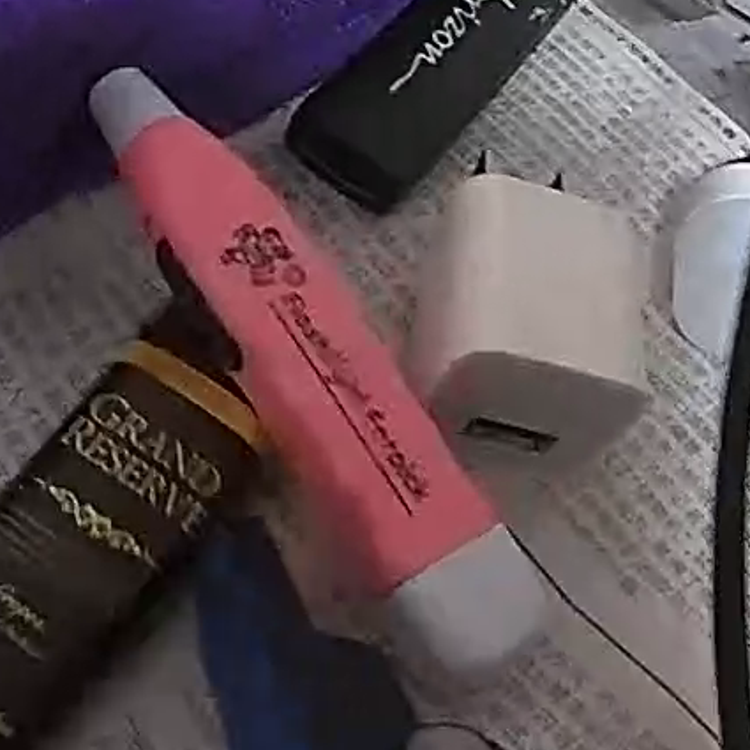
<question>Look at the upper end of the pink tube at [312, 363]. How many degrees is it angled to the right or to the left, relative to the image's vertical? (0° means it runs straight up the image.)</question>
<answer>left by 33°</answer>
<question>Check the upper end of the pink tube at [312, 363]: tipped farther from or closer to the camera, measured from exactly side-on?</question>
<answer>farther</answer>
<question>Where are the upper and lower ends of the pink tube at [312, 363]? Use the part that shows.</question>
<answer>[112, 70] and [498, 662]</answer>
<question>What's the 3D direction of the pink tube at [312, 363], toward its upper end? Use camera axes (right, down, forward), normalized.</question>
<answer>[-0.55, -0.81, 0.20]</answer>
